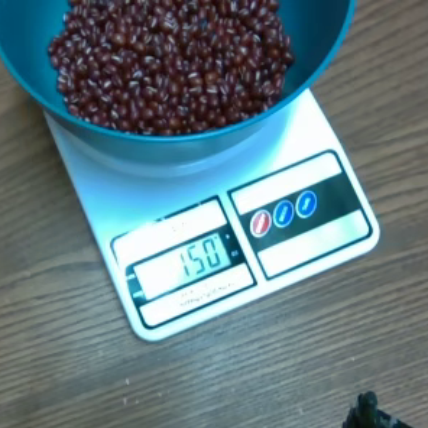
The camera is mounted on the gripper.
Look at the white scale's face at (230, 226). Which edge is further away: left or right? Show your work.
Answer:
Normal (right, down, forward): [0.15, -0.21, -0.96]
Result: Right
